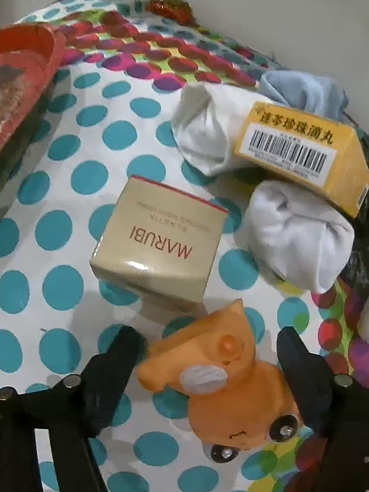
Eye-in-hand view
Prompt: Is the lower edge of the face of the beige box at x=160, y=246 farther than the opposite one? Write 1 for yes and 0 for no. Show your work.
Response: Normal (right, down, forward): (0.14, -0.24, -0.96)
Result: 0

